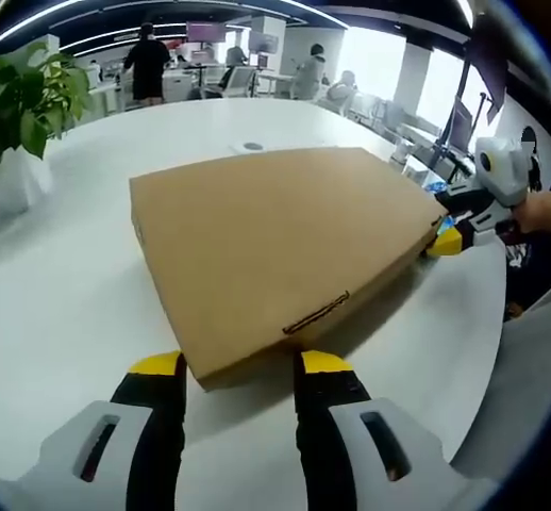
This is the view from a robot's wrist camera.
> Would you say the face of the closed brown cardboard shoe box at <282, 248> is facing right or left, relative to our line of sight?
right
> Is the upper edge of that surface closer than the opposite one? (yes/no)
no
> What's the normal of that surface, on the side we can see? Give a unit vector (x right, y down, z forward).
x=0.20, y=-0.63, z=-0.75
